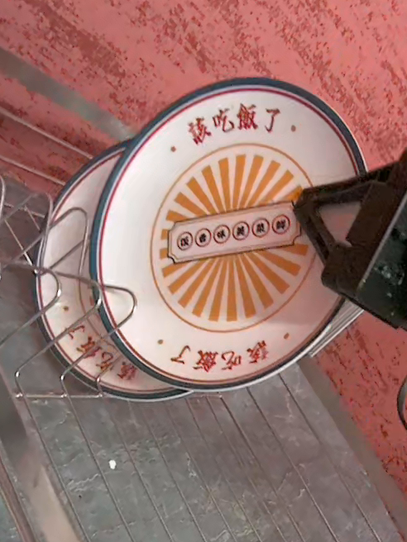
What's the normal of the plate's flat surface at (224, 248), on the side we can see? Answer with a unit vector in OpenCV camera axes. x=-0.35, y=-0.32, z=-0.88
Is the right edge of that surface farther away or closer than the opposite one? Closer
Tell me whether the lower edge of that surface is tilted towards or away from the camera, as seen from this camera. Towards
